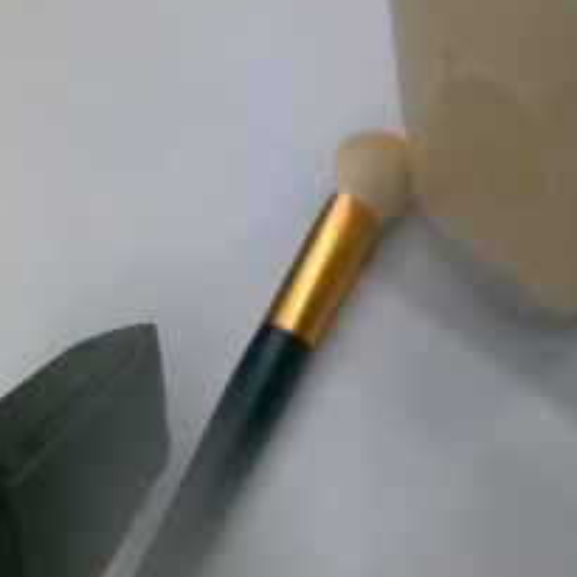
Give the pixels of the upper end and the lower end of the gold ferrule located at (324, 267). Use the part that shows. (359, 200) and (288, 334)
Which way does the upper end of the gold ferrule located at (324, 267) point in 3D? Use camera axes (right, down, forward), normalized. (0.46, -0.85, 0.25)
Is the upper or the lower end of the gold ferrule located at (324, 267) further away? upper
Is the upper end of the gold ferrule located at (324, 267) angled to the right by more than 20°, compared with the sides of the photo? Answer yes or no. yes
